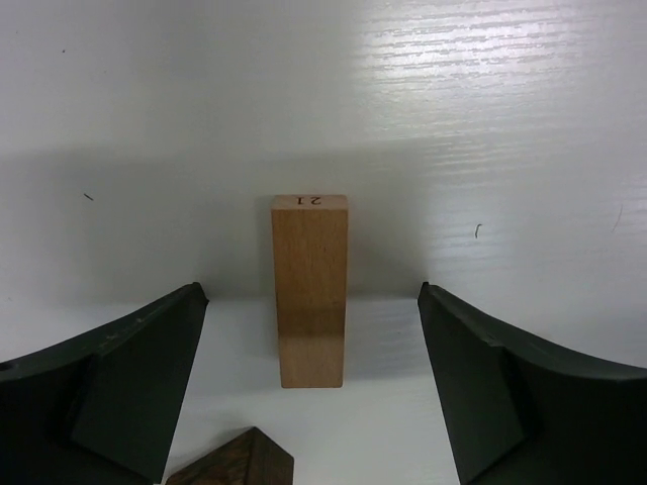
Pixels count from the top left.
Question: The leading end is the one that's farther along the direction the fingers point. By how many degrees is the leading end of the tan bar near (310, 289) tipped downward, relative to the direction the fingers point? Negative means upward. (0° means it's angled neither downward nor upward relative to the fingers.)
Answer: -65

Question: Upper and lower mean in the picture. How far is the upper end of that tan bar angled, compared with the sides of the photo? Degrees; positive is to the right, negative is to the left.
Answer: -1

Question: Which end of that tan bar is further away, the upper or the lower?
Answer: Lower

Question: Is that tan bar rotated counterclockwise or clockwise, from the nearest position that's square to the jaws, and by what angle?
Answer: 0°

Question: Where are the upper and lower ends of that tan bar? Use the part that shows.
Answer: (308, 195) and (313, 388)

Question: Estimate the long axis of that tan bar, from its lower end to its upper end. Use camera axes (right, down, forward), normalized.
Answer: x=-0.01, y=-0.91, z=-0.42

